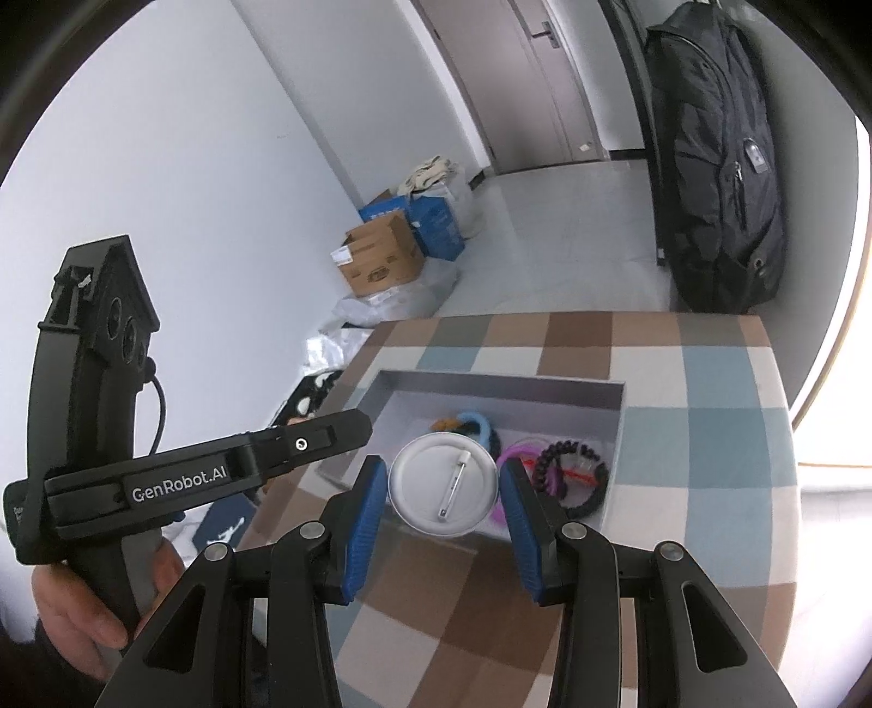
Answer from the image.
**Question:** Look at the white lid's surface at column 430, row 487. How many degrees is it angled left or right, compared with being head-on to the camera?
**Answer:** left by 8°

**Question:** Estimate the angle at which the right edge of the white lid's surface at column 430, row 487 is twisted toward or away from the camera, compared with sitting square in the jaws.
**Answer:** toward by 6°

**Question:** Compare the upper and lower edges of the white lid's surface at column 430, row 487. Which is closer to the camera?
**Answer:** lower

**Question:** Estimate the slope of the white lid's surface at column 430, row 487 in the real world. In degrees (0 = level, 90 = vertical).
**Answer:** 22°

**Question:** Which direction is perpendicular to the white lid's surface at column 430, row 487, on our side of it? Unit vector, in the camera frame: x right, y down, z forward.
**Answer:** (-0.12, -0.57, -0.81)

